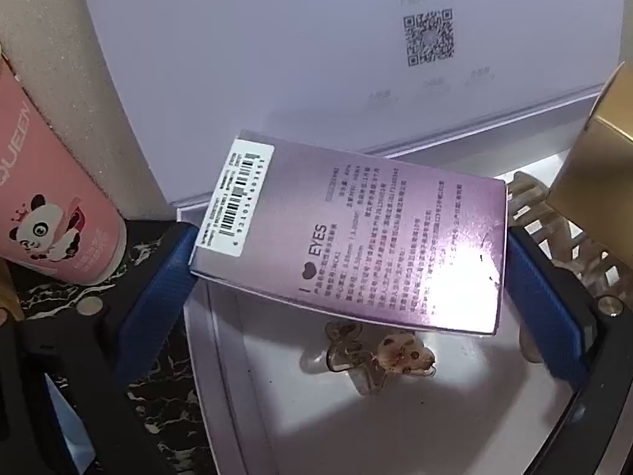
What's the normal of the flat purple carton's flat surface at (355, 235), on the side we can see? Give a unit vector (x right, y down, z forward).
[-0.06, -0.31, -0.95]

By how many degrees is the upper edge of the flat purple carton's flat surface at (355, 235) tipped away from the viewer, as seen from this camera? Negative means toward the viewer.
19

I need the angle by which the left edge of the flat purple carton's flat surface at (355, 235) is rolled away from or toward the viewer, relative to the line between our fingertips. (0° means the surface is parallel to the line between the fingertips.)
0 degrees

